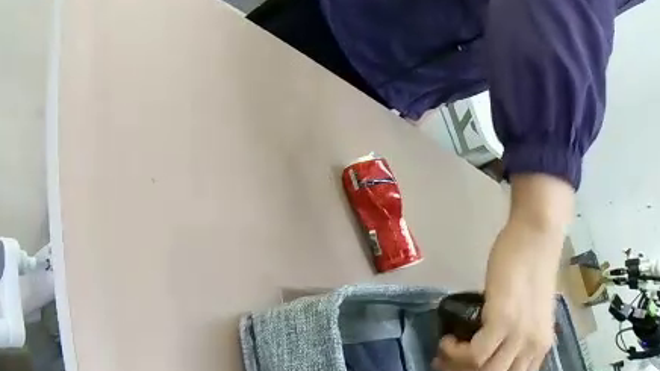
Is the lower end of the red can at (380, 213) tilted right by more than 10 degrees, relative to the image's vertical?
Yes.
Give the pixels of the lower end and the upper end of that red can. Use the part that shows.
(400, 268) and (360, 158)
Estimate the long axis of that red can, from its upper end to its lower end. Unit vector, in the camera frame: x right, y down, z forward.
x=0.33, y=0.92, z=-0.19
